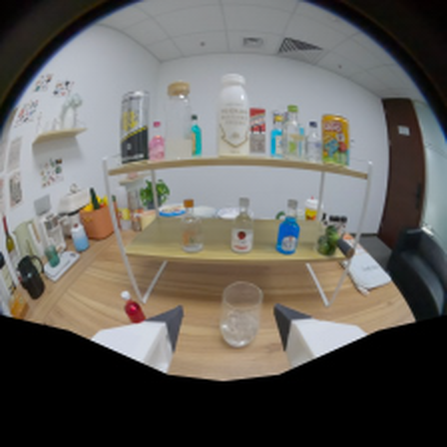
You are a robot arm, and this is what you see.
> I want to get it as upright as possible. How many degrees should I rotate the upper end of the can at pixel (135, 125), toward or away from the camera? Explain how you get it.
Ends: upper (137, 91); lower (136, 161)
Axis, lower to upper (right, down, forward): [-0.01, -0.93, -0.38]
Up: [-0.01, -0.91, -0.40]
Result: turn it toward the camera by 1 degree
